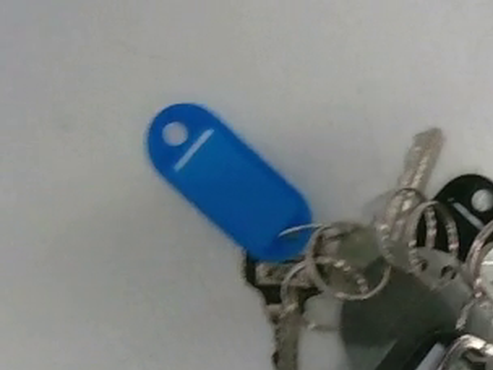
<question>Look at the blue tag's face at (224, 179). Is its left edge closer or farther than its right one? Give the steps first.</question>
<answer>Normal (right, down, forward): (-0.29, -0.12, -0.95)
Result: farther</answer>
